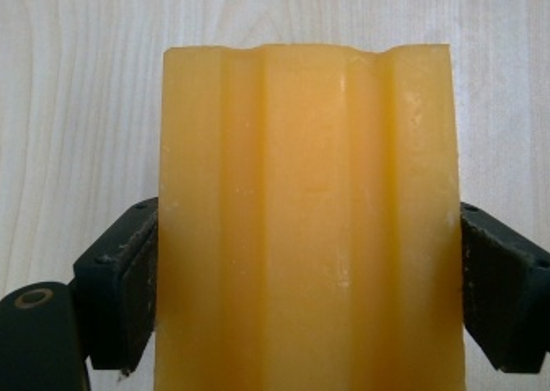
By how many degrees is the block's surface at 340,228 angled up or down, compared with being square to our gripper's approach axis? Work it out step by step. Normal (right, down, forward): (0.05, -0.06, -1.00)
Fingers: (-0.01, -0.30, 0.95)
Result: 21 degrees up
